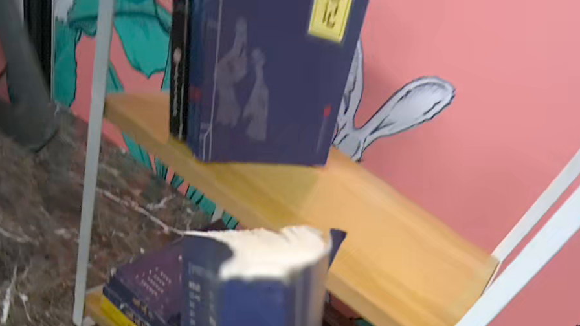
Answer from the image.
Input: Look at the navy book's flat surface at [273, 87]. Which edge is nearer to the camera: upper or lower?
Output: upper
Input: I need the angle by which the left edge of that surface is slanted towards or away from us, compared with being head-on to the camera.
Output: 43° towards
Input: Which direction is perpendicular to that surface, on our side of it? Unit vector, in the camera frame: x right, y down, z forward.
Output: (0.69, 0.25, -0.68)
